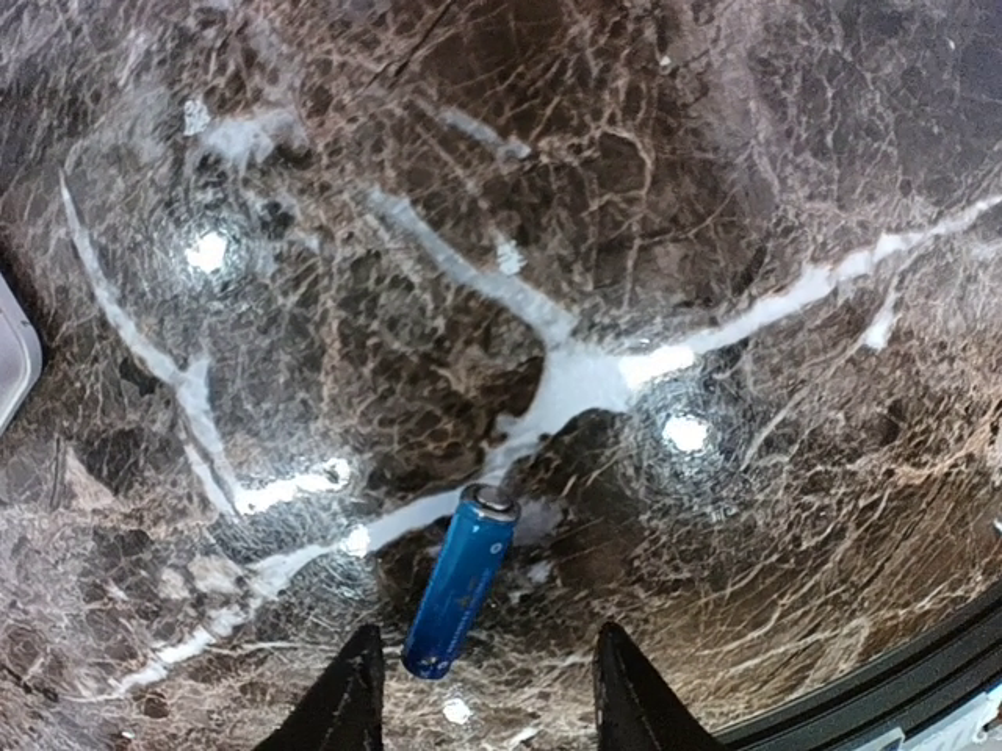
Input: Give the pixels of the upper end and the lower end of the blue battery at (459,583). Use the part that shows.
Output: (498,489) and (419,677)
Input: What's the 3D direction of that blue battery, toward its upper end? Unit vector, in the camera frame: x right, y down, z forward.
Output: (0.33, -0.91, -0.24)
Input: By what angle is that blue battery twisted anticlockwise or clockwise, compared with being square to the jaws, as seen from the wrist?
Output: clockwise by 20 degrees
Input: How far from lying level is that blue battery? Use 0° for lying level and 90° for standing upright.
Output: 3 degrees
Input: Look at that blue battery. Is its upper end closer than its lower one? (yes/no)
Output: yes
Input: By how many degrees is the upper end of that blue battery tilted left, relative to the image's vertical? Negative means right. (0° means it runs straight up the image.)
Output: -23
